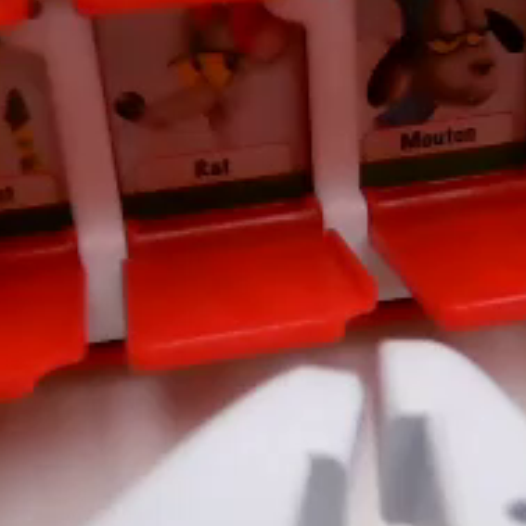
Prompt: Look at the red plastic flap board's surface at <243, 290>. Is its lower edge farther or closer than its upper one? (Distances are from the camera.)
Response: closer

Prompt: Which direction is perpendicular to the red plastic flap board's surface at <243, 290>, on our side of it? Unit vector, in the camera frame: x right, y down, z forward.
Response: [-0.06, -0.87, -0.49]

